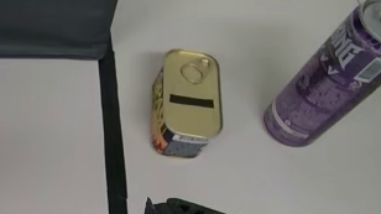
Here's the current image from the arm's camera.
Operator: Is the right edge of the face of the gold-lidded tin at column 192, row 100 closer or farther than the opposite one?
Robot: farther
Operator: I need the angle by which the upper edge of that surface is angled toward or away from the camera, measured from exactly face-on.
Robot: away from the camera by 36 degrees
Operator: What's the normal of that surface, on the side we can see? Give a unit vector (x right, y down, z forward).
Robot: (0.32, -0.55, -0.77)
